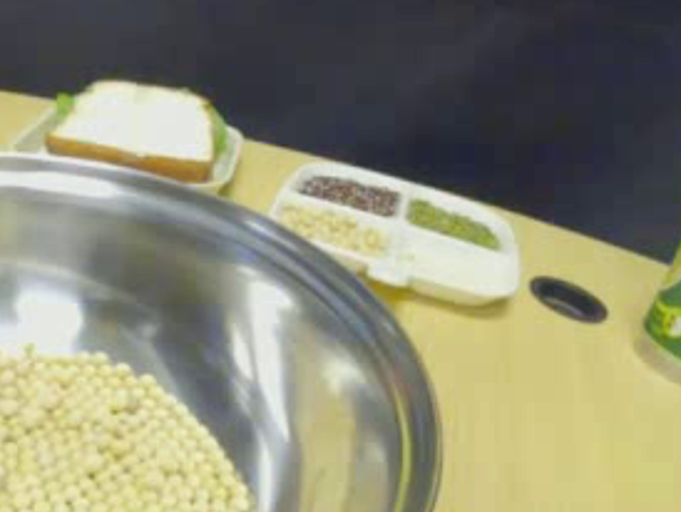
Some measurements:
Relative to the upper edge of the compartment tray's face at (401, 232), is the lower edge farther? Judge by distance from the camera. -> no
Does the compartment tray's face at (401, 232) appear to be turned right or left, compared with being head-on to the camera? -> right
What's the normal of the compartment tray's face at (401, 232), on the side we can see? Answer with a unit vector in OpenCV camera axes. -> [0.25, -0.87, -0.43]
